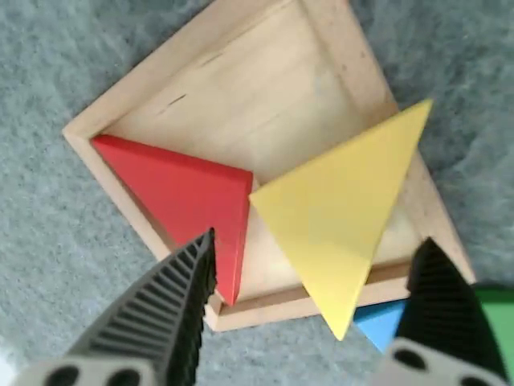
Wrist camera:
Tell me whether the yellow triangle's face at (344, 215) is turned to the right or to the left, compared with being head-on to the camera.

To the left

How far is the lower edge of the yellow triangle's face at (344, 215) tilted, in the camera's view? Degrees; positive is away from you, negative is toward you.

29

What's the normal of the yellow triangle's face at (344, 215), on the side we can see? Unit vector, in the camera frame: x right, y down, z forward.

x=-0.36, y=0.43, z=-0.83

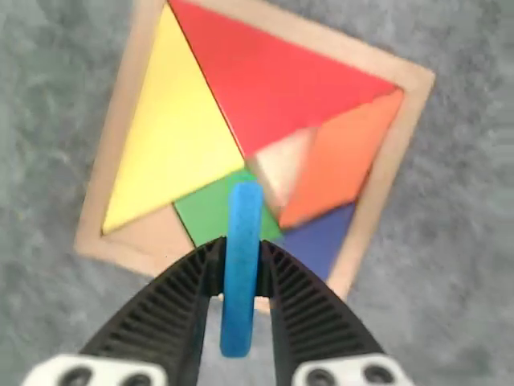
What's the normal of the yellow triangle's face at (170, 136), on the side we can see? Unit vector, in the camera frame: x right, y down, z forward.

x=-0.02, y=0.14, z=-0.99

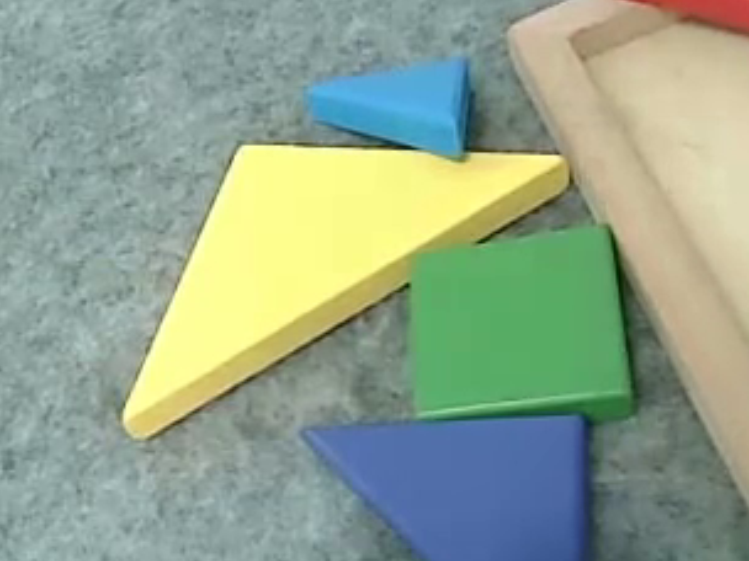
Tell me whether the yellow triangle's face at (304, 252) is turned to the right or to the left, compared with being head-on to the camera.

To the left

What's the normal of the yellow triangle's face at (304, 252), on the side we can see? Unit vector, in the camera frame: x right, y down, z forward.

x=-0.22, y=-0.59, z=-0.78

